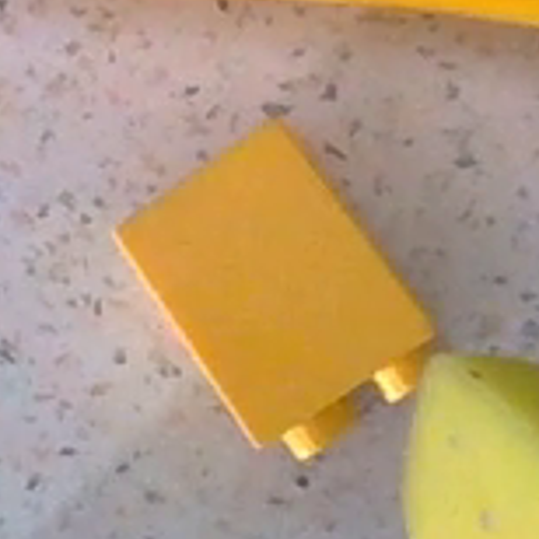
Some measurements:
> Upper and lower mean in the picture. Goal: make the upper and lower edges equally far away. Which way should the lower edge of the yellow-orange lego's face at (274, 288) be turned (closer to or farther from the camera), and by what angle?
turn it 3 degrees farther from the camera
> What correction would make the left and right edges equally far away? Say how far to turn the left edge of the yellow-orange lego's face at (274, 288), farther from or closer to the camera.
turn it 4 degrees closer to the camera
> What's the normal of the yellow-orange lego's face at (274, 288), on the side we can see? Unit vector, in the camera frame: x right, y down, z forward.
x=-0.07, y=-0.07, z=-1.00
